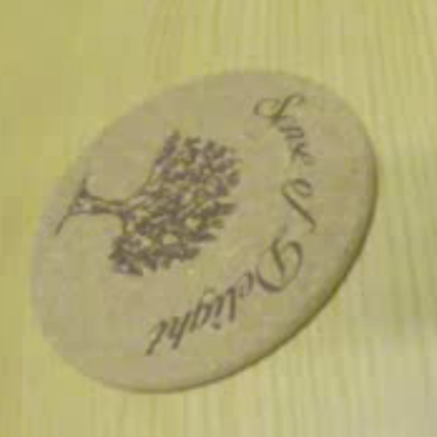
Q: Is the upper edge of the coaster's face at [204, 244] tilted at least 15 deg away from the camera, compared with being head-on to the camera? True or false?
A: True.
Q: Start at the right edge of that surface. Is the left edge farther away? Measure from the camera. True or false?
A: True.
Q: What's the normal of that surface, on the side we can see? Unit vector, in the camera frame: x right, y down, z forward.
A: [-0.41, -0.49, -0.77]
